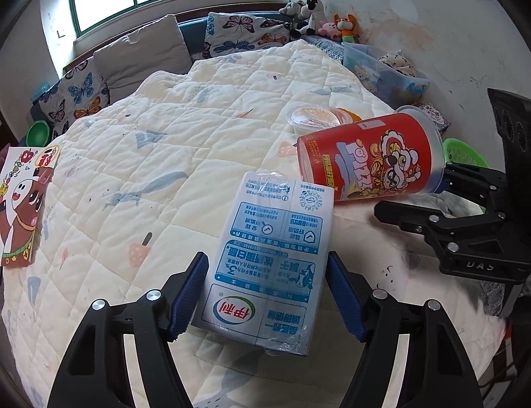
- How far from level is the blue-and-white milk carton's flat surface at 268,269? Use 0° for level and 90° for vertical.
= 1°
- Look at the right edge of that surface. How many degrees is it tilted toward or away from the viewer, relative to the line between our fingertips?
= toward by 2°
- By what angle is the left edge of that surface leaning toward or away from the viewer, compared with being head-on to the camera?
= 0°
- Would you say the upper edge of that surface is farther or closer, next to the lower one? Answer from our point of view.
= farther
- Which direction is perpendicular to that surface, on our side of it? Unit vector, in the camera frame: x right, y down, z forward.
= x=-0.01, y=-0.52, z=-0.86
